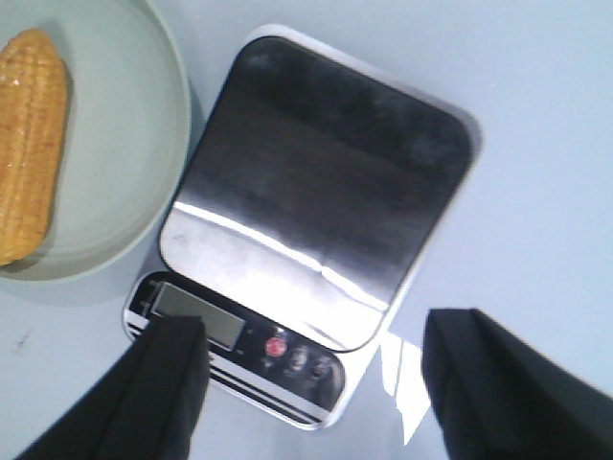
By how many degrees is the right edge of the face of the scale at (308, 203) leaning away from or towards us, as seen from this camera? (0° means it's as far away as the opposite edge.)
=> towards by 5°
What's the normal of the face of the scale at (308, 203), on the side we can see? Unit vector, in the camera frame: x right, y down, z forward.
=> (-0.10, 0.14, -0.99)
